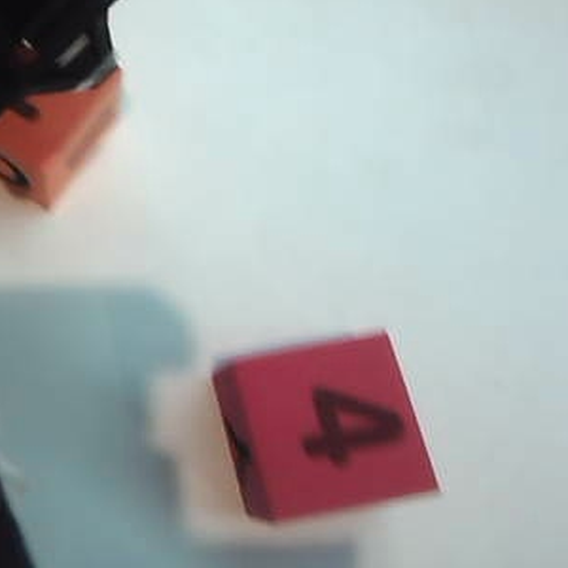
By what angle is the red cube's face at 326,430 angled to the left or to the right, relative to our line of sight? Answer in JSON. {"direction": "right", "degrees": 14}
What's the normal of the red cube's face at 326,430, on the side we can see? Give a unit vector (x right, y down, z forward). (0.21, -0.22, -0.95)
